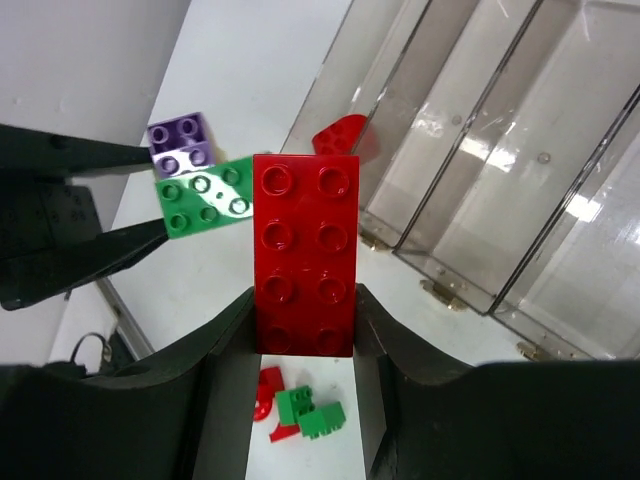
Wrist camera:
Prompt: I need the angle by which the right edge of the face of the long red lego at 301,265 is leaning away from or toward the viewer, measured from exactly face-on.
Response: Toward the viewer by 7 degrees

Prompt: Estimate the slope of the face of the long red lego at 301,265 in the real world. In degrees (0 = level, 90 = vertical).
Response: 38 degrees

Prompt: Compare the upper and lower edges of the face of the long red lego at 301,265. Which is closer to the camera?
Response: The upper edge

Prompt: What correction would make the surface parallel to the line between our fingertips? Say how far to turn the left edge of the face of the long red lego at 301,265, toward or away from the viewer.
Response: Turn it toward the viewer by 4 degrees

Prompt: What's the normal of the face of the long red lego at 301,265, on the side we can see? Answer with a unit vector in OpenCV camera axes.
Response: x=-0.07, y=0.19, z=-0.98

